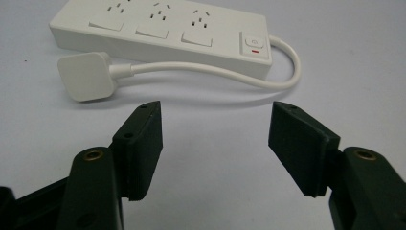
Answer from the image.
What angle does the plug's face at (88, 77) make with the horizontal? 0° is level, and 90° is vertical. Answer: 58 deg.
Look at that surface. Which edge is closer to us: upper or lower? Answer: The upper edge.
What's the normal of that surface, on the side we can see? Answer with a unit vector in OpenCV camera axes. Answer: (0.17, 0.42, -0.89)
